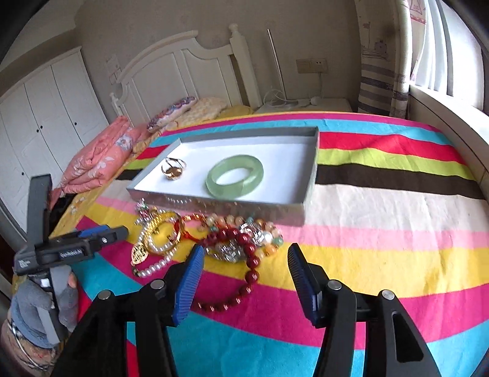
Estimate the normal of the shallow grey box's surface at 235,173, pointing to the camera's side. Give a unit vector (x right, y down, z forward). (-0.26, -0.74, -0.62)
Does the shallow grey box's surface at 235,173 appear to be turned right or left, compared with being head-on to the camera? left
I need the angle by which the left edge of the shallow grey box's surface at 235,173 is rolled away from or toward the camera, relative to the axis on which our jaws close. 15° away
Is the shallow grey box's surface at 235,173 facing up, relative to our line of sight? yes
